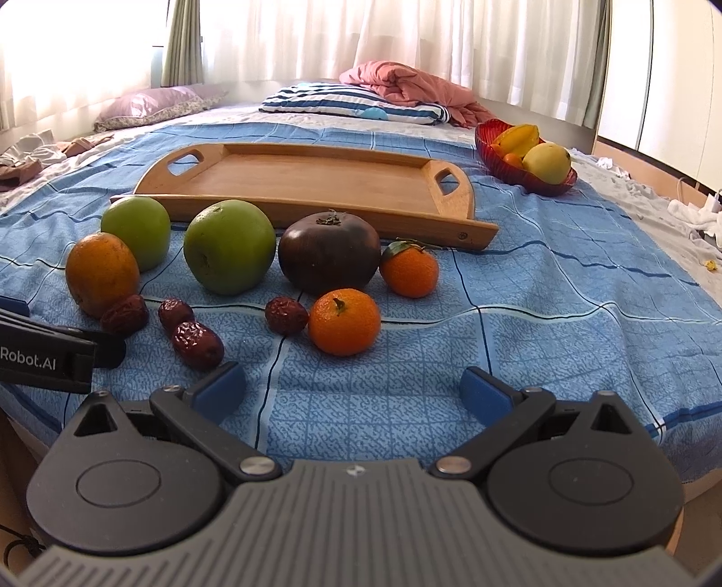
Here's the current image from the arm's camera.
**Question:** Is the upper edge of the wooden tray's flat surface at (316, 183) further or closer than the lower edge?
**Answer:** further

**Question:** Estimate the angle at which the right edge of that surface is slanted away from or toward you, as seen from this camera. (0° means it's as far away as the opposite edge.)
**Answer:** 5 degrees away from me

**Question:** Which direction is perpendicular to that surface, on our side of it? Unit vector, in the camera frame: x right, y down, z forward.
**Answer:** (0.09, -0.80, -0.60)

